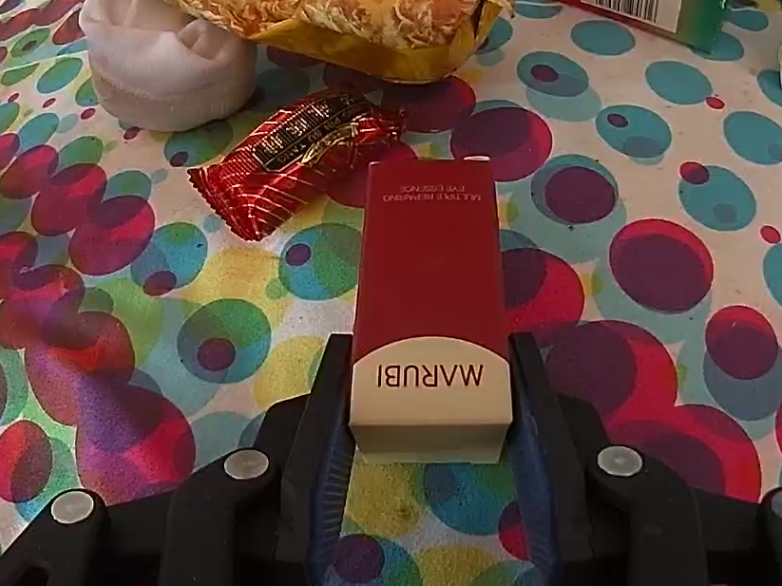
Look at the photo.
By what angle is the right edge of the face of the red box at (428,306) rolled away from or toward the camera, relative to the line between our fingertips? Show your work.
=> Normal (right, down, forward): x=-0.06, y=-0.56, z=-0.83
Line between the fingertips: x=1.00, y=0.01, z=-0.06
Result: toward by 1°
